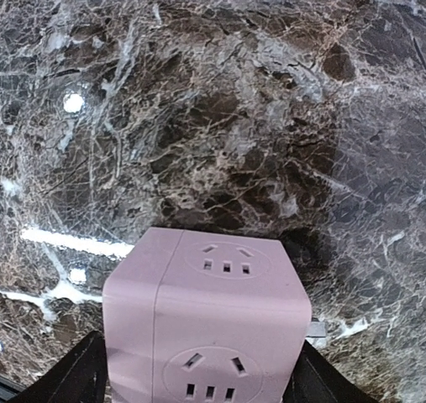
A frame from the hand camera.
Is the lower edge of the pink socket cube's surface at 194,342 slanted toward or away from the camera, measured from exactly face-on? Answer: away
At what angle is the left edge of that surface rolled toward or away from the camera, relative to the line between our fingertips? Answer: away by 5 degrees
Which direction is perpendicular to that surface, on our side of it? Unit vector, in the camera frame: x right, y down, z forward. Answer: x=-0.02, y=0.16, z=-0.99
